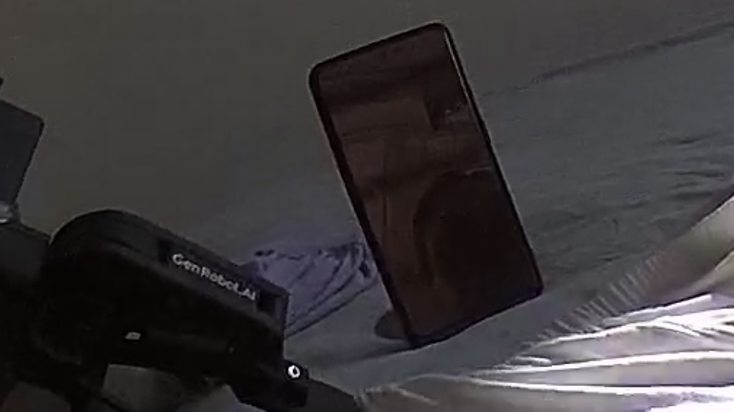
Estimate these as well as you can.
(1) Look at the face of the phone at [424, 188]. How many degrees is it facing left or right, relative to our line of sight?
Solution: Right by 12°
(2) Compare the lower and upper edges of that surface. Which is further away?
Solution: Upper
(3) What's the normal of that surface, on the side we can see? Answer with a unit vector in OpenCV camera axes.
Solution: (0.15, -0.25, -0.96)
